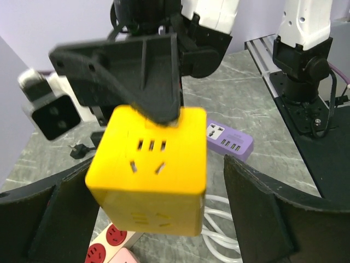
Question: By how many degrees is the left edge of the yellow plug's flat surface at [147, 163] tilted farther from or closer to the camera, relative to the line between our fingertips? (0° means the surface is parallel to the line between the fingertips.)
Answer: 4 deg farther from the camera

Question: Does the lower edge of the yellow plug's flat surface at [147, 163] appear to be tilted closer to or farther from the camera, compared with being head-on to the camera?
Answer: closer to the camera

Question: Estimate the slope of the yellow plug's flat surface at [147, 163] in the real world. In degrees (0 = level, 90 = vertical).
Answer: 12 deg

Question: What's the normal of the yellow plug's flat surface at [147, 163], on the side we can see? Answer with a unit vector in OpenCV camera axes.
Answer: [-0.06, -0.63, -0.77]

